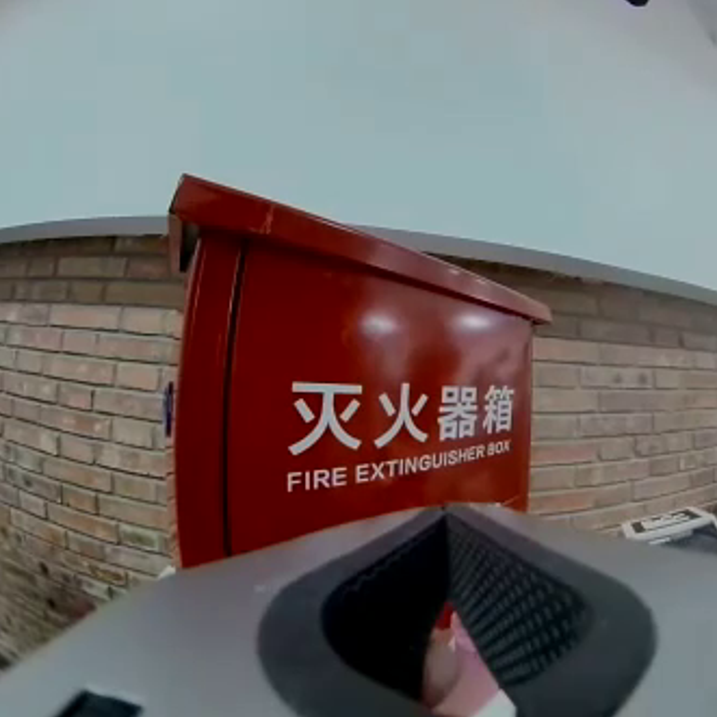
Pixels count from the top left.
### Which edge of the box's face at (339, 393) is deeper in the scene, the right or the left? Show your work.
Normal (right, down, forward): x=0.49, y=-0.01, z=-0.87
Result: the right edge

